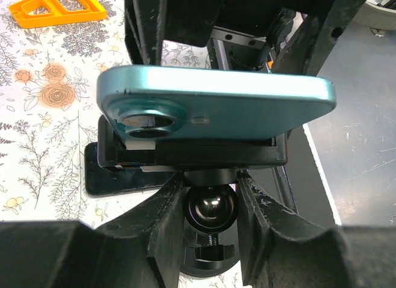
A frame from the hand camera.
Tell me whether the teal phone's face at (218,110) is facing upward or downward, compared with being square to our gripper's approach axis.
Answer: Down.
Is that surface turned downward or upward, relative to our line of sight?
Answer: Down.
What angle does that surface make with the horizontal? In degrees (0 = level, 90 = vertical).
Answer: 80 deg.
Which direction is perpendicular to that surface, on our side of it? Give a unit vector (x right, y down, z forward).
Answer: x=0.06, y=0.96, z=-0.28
